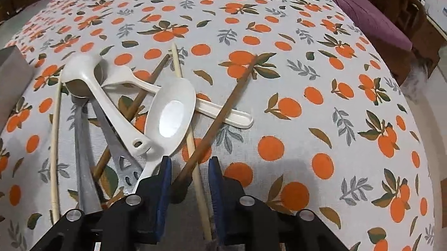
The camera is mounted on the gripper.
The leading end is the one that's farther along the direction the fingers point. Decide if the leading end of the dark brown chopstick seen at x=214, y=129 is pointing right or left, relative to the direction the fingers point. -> Right
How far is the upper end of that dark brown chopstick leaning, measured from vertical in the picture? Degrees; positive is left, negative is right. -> -32
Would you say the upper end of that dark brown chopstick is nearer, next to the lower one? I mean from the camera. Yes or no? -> No
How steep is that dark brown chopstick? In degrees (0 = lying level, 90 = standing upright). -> 0°
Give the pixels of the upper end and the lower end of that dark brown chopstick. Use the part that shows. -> x=257, y=56 and x=168, y=200
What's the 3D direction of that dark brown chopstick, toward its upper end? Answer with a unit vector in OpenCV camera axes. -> x=0.44, y=-0.75, z=0.50
